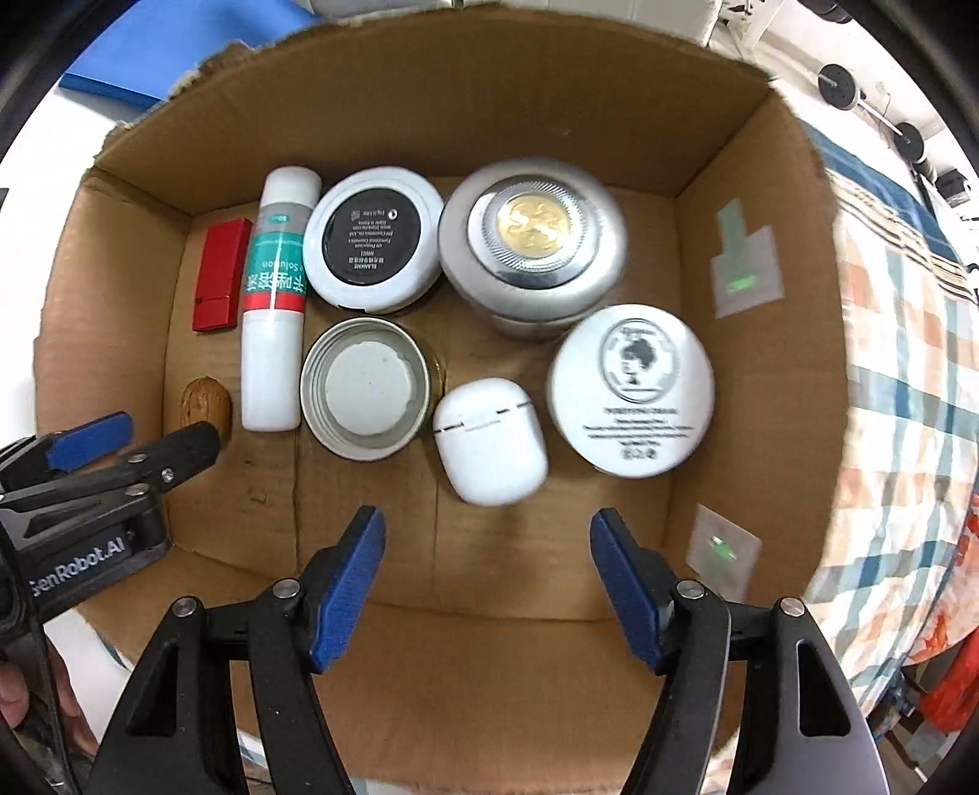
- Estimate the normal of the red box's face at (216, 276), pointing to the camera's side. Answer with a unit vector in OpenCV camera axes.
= x=0.02, y=0.06, z=-1.00
